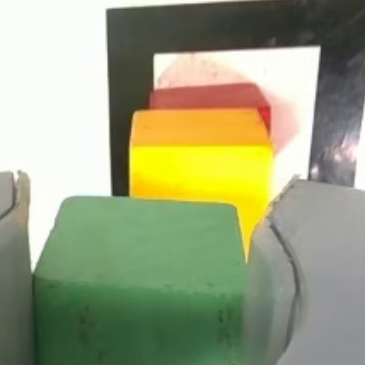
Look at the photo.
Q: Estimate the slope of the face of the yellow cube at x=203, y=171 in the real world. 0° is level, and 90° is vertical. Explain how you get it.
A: Normal (right, down, forward): [0.00, 0.31, -0.95]
Up: [0.04, 0.34, -0.94]
Result: 3 degrees
